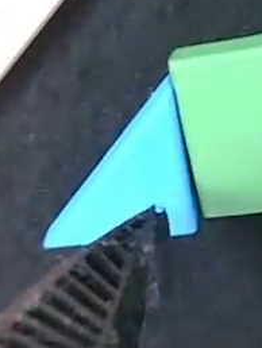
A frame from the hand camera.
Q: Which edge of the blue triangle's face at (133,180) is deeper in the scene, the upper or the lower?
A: Lower
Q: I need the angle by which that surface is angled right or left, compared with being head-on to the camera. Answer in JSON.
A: {"direction": "left", "degrees": 16}
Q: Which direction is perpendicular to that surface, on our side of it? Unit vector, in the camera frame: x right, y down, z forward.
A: [-0.25, 0.49, -0.84]
